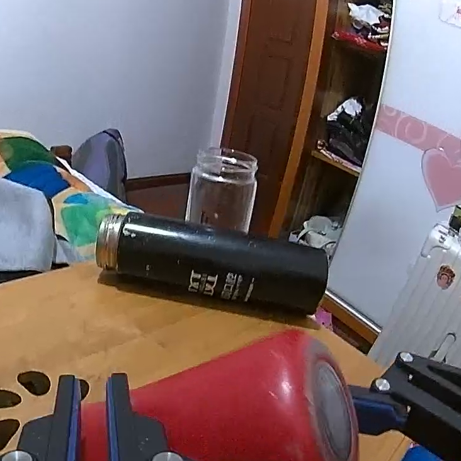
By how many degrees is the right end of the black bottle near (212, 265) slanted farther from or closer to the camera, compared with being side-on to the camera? 4° farther from the camera
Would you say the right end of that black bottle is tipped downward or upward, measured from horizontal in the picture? downward
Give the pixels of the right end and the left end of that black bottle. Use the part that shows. (325, 294) and (97, 238)
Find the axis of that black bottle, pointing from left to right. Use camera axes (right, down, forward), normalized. x=0.97, y=0.22, z=0.09
